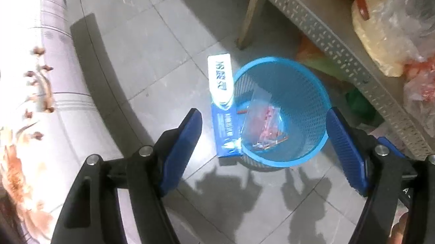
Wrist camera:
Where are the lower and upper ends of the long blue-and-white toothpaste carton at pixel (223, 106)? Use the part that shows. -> (231, 157) and (218, 54)
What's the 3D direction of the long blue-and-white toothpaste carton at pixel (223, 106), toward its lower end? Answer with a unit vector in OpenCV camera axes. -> [0.12, 0.99, 0.00]
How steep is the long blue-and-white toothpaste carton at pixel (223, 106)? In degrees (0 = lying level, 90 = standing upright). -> 10 degrees
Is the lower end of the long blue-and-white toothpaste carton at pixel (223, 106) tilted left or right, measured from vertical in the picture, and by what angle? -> right by 7 degrees
